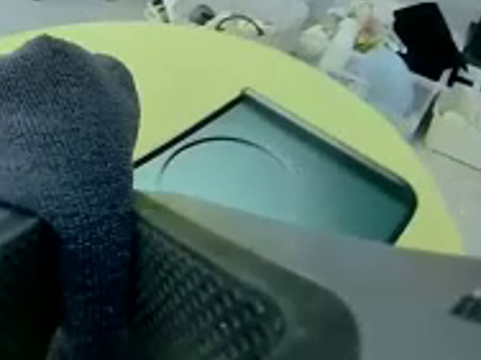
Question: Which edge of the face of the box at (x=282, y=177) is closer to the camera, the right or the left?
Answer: left

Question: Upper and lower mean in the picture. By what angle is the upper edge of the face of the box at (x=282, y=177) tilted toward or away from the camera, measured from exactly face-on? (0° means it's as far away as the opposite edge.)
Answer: 39° away

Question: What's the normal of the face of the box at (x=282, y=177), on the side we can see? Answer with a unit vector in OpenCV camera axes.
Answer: x=0.10, y=-0.61, z=-0.78

